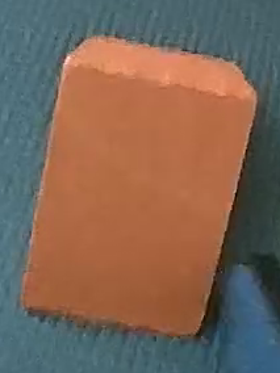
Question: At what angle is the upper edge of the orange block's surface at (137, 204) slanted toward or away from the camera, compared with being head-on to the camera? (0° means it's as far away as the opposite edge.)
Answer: 24 degrees toward the camera.

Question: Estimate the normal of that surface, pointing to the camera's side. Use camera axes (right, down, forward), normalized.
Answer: x=-0.03, y=0.39, z=-0.92

